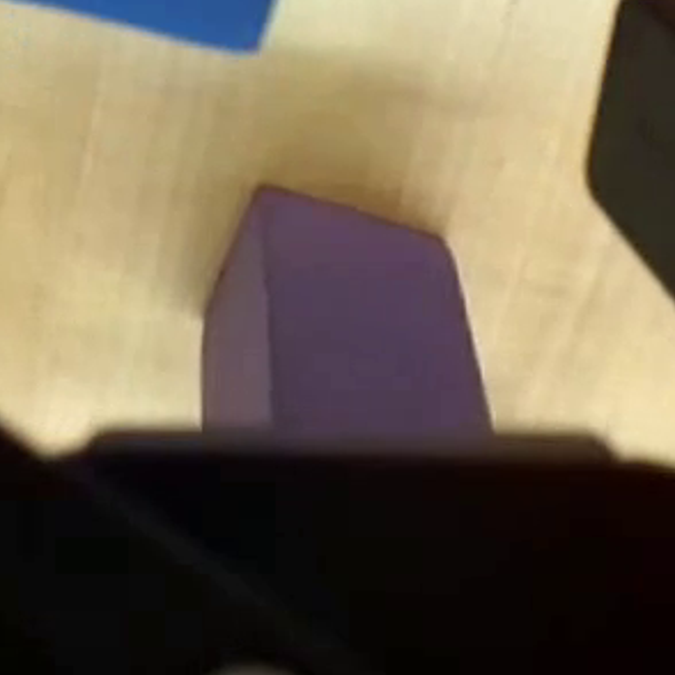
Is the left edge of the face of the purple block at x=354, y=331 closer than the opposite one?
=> Yes
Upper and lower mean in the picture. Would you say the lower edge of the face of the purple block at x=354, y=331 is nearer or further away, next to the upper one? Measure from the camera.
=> Nearer
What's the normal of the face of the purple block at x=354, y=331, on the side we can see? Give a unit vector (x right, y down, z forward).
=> x=0.32, y=-0.75, z=-0.58
